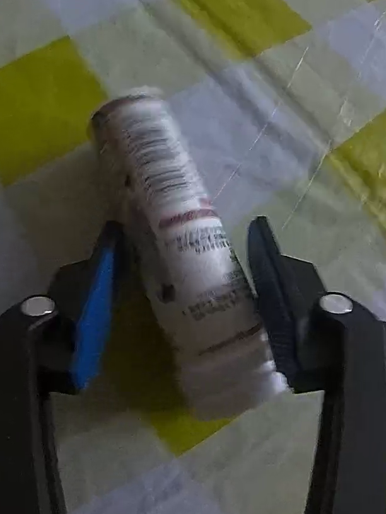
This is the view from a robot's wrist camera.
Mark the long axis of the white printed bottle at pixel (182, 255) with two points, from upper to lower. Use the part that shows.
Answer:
(122, 94) and (247, 412)
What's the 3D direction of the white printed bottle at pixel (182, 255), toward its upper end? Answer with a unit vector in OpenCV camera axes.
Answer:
x=-0.36, y=-0.91, z=0.22
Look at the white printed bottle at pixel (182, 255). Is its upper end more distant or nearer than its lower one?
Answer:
More distant.
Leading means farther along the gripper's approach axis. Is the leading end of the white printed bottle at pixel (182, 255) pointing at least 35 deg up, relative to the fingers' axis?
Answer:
Yes.
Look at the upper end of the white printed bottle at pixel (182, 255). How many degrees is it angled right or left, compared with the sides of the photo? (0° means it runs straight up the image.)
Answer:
Left by 22 deg.
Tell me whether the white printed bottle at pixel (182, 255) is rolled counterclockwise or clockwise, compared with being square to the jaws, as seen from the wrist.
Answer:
Counterclockwise.
